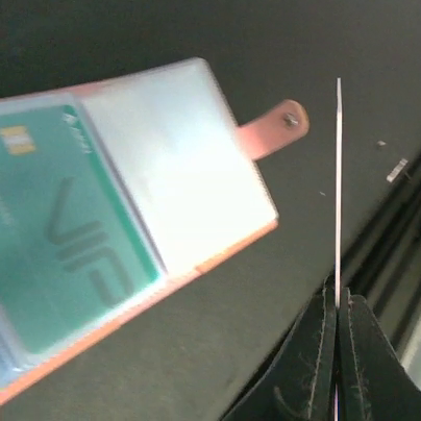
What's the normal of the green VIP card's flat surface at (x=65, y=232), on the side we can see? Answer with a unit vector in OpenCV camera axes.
x=0.55, y=-0.23, z=-0.80
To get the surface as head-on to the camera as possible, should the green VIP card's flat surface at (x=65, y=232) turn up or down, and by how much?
Turn it down by 11 deg.
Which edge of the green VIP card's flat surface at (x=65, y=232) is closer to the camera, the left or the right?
The left edge.
